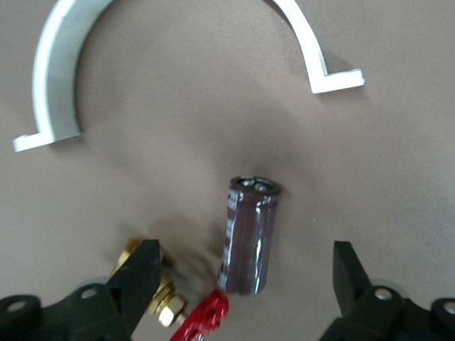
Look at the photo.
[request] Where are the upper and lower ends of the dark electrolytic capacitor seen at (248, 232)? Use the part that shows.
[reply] (256, 176) and (239, 294)
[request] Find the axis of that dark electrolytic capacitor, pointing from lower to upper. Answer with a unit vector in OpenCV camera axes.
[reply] [0.13, -0.97, -0.22]
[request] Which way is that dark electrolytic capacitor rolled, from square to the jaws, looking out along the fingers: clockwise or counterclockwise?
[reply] clockwise
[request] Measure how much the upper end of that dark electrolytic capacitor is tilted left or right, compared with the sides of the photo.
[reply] right by 9°
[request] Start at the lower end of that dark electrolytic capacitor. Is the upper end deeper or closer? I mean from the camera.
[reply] closer
